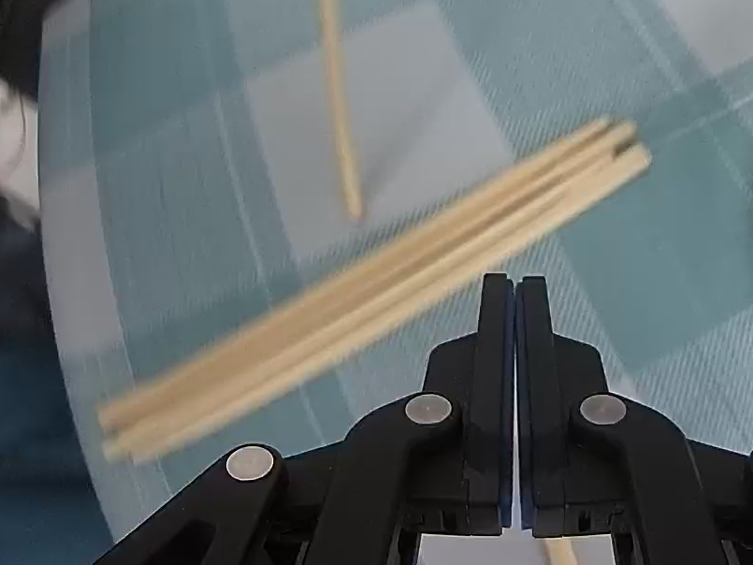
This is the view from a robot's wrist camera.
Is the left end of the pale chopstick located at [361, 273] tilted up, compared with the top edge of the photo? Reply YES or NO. NO
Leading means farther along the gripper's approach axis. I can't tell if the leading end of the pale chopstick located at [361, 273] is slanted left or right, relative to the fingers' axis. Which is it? right
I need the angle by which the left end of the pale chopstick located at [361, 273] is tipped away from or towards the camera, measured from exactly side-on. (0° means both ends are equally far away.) away from the camera by 12°
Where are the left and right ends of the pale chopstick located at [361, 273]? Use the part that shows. [100, 423] and [624, 113]
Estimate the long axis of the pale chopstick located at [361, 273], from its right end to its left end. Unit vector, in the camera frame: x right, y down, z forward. x=-0.85, y=0.51, z=0.14
